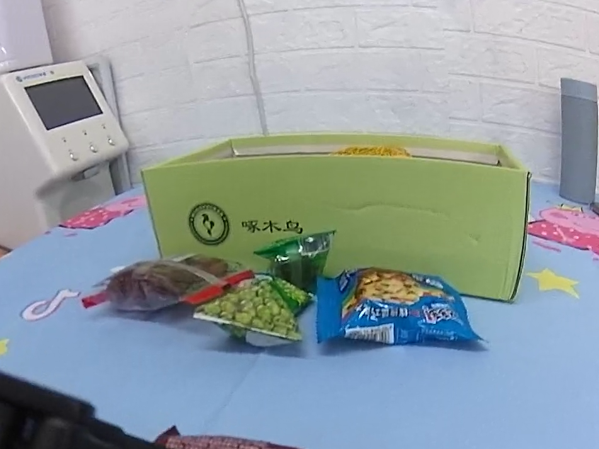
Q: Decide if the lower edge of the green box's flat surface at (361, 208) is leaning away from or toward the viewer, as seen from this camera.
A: Away.
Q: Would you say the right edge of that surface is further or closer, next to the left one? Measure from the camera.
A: Closer.
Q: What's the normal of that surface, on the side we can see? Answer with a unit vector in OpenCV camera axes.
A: x=-0.31, y=0.29, z=-0.91
